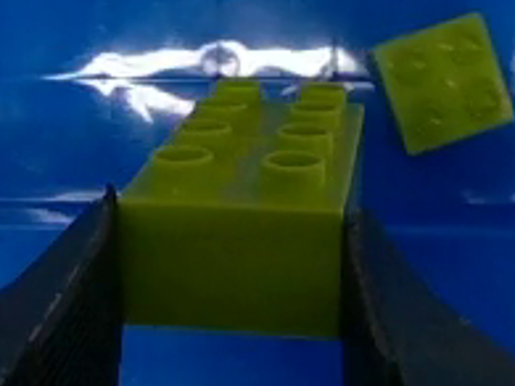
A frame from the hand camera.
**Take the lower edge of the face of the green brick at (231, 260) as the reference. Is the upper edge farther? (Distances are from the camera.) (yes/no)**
no

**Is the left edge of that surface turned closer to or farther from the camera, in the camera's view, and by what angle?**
farther by 6 degrees

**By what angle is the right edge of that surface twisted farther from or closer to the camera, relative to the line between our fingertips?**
closer by 3 degrees

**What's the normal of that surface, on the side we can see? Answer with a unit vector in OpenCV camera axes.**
x=-0.08, y=0.21, z=-0.97

